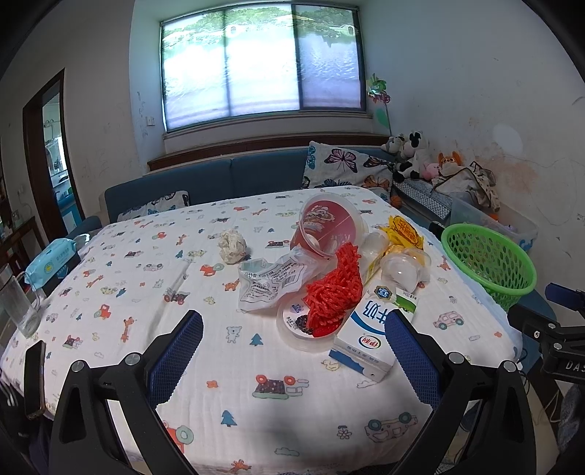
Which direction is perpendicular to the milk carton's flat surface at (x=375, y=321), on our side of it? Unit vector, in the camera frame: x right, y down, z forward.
(0.03, -0.85, -0.53)
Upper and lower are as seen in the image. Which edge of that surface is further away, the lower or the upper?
upper
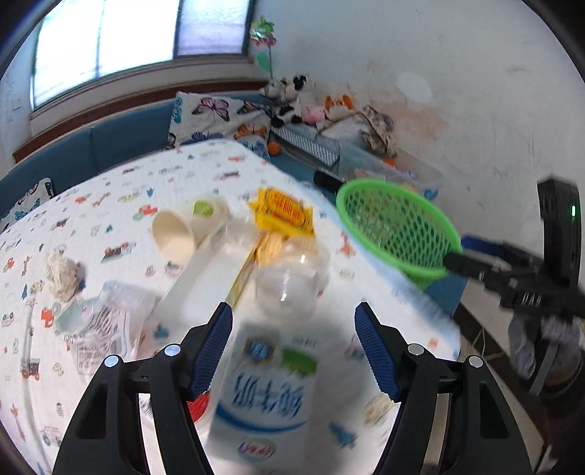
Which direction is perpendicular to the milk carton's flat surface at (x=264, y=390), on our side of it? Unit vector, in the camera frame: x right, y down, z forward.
(0.24, -0.72, -0.65)
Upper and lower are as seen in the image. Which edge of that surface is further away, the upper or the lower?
upper
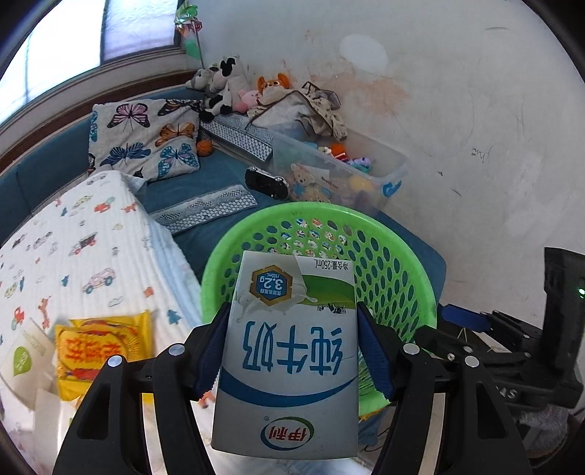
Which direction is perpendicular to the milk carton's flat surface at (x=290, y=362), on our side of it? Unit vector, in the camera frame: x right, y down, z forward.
(0.06, -0.67, -0.74)
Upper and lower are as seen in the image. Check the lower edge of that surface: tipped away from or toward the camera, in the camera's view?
toward
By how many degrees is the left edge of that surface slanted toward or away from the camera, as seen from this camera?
toward by 3 degrees
